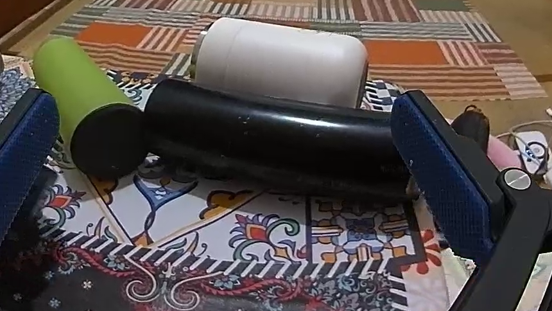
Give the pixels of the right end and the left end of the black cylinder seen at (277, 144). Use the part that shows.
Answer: (412, 166) and (143, 111)
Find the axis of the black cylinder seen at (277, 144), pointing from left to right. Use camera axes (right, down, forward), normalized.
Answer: (0.96, 0.22, -0.16)
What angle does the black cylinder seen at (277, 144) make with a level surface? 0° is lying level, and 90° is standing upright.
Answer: 1°
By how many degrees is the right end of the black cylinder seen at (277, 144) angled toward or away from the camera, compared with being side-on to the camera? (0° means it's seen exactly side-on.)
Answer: toward by 11°
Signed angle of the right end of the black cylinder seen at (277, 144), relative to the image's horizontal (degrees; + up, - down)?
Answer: -12
